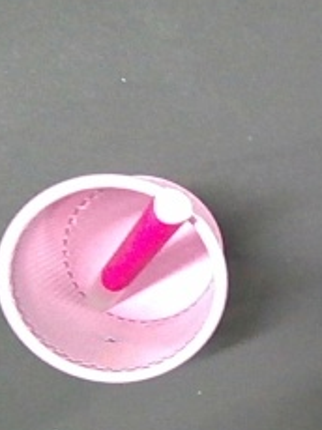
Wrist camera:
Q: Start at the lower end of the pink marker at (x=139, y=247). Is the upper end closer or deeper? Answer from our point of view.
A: closer
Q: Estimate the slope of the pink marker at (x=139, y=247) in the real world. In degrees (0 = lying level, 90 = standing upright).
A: 45°
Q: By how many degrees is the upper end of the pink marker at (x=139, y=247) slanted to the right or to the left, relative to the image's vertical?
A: right by 38°
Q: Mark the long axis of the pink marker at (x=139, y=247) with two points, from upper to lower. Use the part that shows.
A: (x=182, y=192) and (x=95, y=305)
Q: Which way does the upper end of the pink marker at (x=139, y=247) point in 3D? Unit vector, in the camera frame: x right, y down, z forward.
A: (0.42, -0.57, -0.71)
